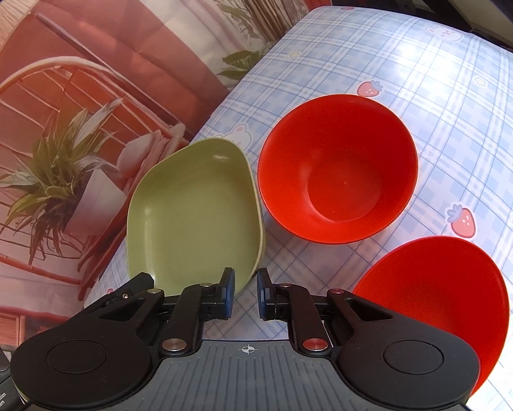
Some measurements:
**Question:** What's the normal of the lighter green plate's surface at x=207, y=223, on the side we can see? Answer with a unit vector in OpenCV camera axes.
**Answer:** (-0.48, -0.21, -0.86)

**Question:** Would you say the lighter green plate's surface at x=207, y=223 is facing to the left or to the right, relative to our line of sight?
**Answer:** To the left.

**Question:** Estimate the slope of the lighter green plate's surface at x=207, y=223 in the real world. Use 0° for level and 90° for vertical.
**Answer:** 7 degrees.

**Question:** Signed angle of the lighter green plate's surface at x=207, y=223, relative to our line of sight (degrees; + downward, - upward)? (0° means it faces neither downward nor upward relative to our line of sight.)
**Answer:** -11

